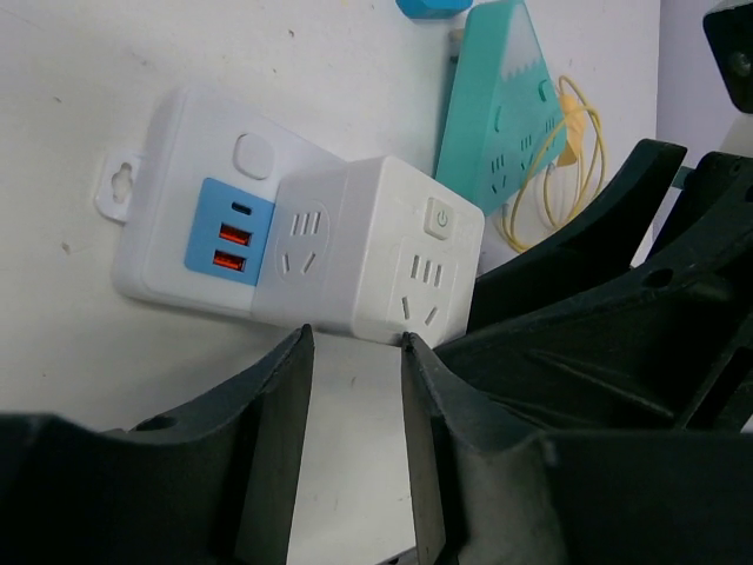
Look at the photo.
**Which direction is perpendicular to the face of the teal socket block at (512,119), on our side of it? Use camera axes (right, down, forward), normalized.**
(0.73, 0.18, -0.66)

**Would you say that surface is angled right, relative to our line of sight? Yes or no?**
yes

